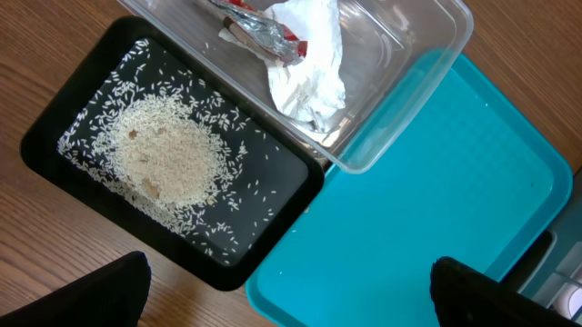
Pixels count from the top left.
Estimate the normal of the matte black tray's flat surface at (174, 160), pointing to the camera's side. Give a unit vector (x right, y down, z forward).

[0.14, 0.14, -0.98]

